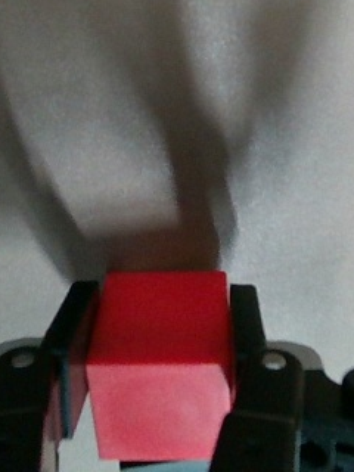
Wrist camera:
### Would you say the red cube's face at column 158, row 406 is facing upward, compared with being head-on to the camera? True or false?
False.

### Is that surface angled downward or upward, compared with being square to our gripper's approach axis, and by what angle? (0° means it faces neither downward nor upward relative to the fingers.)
Down by 18°.

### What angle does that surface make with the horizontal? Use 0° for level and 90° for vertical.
12°.

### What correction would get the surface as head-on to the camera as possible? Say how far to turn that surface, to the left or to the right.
Turn it right by 5°.

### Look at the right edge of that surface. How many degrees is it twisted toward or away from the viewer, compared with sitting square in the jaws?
Toward by 1°.

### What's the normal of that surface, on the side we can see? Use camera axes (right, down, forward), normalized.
(-0.04, 0.57, -0.82)

